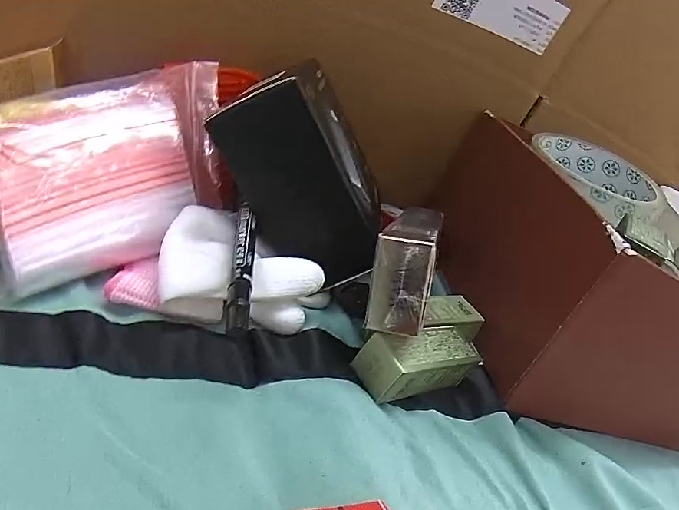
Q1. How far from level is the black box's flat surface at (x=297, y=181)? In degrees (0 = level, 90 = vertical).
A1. 86°

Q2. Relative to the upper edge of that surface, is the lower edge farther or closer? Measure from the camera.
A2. farther

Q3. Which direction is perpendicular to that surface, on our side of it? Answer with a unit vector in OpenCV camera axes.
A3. [0.03, 0.42, -0.91]

